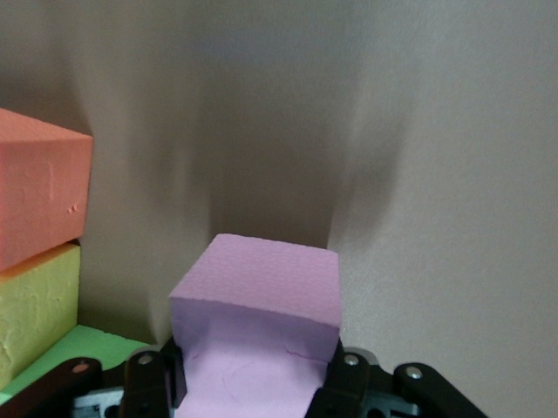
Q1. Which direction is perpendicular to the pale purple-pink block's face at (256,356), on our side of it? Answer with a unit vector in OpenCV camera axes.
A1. [-0.13, 0.32, -0.94]

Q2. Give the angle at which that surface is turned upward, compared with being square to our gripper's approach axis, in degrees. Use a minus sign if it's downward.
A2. -14

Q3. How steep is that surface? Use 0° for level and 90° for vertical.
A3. 6°

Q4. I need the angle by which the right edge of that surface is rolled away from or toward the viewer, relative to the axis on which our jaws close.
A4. toward by 7°

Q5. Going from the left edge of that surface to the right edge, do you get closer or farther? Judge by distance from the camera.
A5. closer

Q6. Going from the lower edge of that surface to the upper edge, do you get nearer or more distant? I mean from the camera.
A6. nearer

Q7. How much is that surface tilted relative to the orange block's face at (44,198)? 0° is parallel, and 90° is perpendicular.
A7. 88°

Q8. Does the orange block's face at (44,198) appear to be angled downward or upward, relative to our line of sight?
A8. down

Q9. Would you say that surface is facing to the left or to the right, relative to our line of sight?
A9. right

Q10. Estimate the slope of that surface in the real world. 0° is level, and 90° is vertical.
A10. 89°

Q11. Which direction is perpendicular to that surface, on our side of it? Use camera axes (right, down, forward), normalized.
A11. [0.96, 0.27, -0.08]

